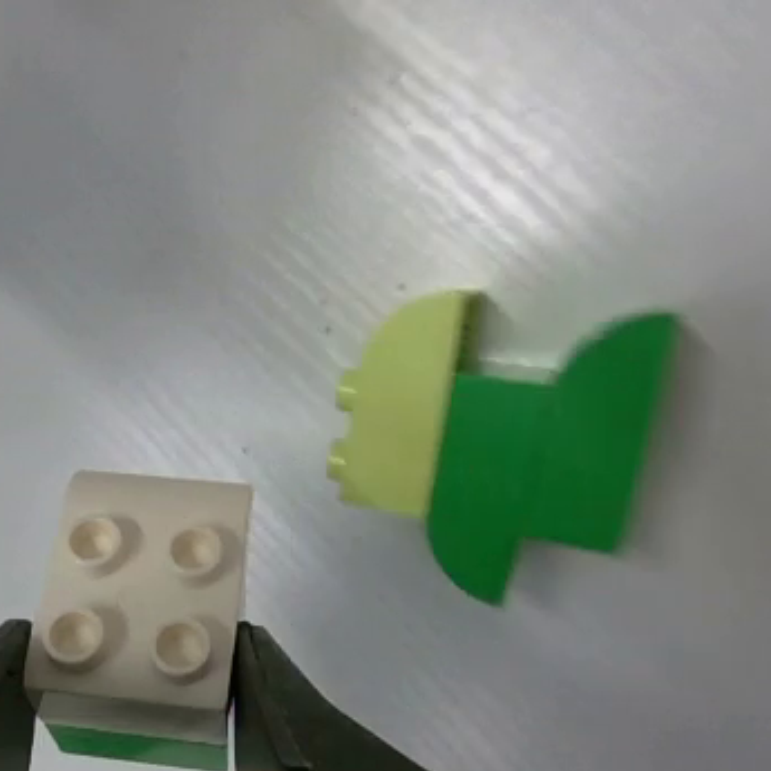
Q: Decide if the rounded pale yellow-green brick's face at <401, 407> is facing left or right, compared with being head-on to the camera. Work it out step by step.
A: Normal (right, down, forward): [-0.21, 0.11, -0.97]
Result: Left
